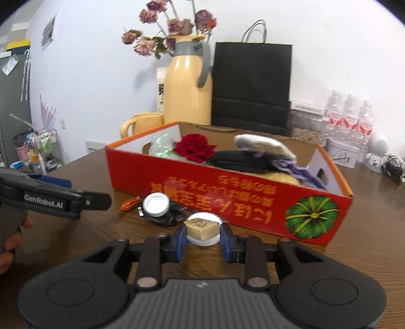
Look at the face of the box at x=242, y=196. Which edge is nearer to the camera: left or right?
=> The right edge.
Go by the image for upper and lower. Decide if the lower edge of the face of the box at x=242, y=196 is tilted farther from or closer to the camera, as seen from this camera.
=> Farther from the camera.
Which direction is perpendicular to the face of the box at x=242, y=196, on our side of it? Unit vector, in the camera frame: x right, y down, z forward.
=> [-0.38, 0.37, -0.85]
